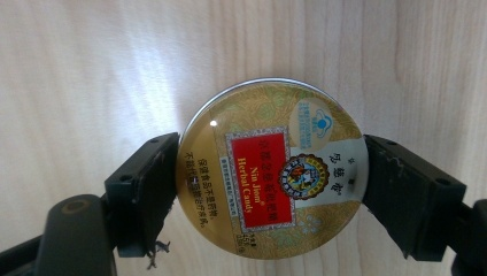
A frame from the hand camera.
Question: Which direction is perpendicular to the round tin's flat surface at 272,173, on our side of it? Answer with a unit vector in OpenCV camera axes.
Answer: (0.02, 0.26, -0.96)

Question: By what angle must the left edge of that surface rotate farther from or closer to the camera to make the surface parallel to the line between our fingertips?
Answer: turn it farther from the camera by 1 deg

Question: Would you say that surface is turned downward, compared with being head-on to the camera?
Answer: yep

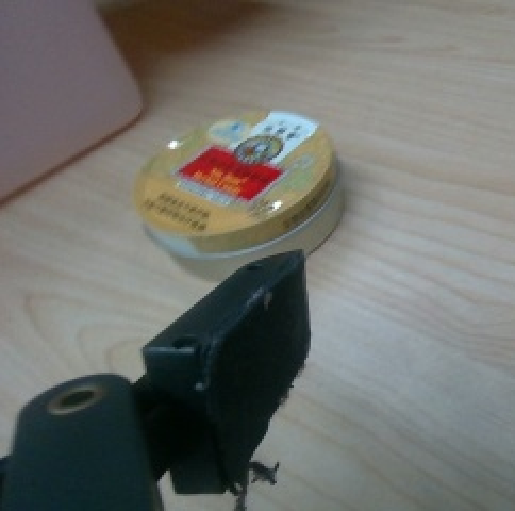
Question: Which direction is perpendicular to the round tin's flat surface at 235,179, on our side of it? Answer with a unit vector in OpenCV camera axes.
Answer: (-0.34, -0.65, -0.68)

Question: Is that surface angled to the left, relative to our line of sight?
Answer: yep

